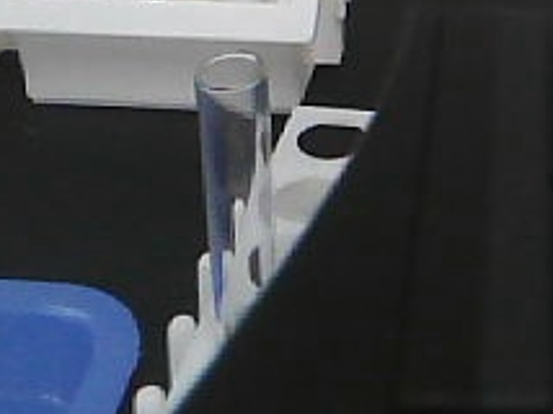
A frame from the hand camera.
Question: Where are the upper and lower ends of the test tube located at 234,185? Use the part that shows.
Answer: 229,53 and 240,327

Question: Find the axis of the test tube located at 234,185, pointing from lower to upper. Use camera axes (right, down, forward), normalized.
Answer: [-0.04, -0.64, -0.77]

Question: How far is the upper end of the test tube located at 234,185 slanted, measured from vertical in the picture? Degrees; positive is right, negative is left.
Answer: -2

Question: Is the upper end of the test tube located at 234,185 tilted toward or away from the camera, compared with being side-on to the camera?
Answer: toward the camera

